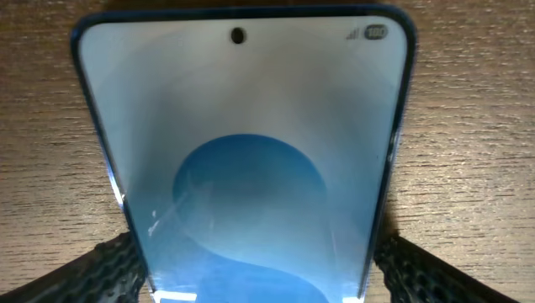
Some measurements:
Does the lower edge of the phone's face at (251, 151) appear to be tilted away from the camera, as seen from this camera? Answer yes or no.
yes

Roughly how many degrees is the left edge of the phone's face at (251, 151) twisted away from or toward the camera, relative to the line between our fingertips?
toward the camera by 1°

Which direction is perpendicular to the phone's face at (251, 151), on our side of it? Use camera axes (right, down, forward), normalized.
x=0.00, y=0.43, z=-0.90

